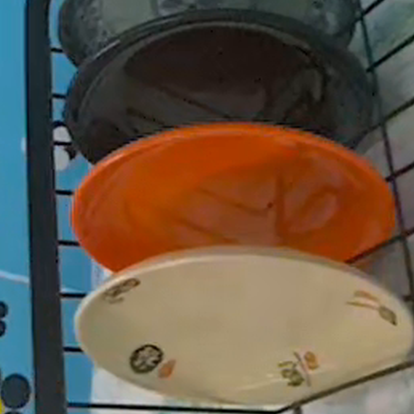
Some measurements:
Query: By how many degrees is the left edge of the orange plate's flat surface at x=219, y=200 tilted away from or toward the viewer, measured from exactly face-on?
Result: 2° toward
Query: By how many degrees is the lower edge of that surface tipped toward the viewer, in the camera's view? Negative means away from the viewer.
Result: -51
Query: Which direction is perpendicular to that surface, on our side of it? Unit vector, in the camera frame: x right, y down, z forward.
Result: (0.02, 0.78, -0.63)
